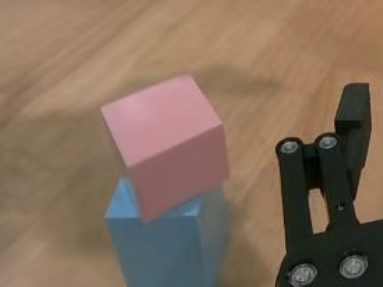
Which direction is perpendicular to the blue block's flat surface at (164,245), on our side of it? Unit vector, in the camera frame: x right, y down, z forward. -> (-0.19, 0.77, -0.61)
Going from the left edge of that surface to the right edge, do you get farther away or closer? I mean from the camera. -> closer
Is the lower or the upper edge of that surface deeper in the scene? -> lower
